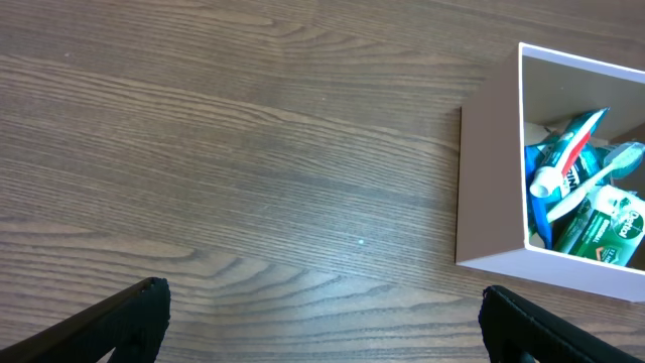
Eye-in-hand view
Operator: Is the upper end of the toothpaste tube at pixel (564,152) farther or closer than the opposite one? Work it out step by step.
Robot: Ends: upper (597,104); lower (535,196)
Axis, lower to upper (right, down, forward): (0.69, -0.58, 0.42)
Result: farther
